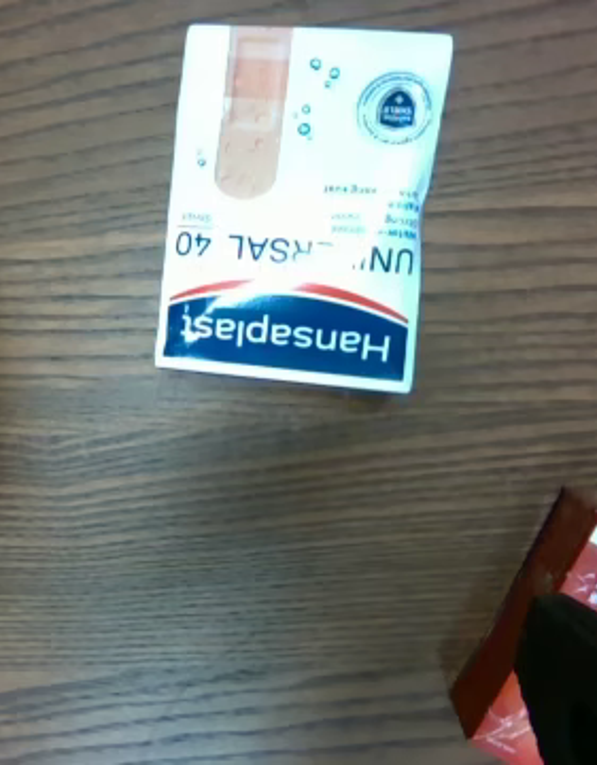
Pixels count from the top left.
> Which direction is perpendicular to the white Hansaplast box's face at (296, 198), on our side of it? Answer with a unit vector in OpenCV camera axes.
[-0.03, 0.03, -1.00]
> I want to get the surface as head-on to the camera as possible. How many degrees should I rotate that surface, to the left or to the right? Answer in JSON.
{"turn": "right", "degrees": 2}
